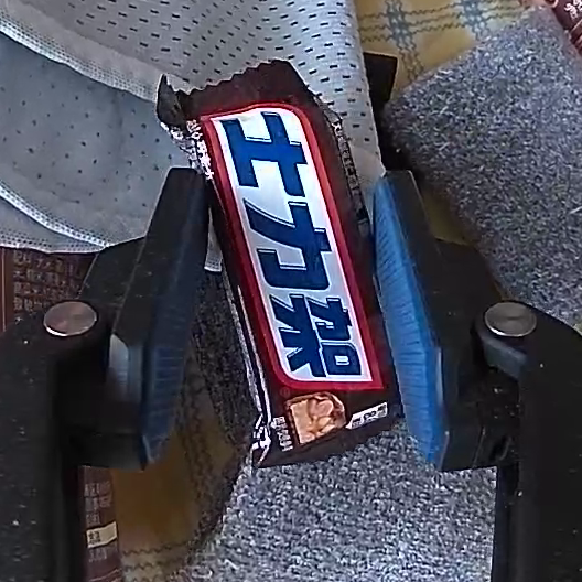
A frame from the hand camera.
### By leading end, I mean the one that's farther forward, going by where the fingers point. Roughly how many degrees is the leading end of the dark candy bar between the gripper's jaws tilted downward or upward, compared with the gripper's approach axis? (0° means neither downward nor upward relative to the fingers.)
54 degrees upward

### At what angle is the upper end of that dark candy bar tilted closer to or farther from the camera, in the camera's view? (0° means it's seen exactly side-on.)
0 degrees

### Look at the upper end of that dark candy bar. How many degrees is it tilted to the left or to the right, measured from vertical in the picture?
14 degrees to the left

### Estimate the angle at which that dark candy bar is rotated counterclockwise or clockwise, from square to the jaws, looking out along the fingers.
17 degrees counterclockwise

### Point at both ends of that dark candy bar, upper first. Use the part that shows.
(247, 64) and (345, 451)

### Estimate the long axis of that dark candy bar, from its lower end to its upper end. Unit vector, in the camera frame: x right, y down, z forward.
(-0.24, -0.97, -0.05)

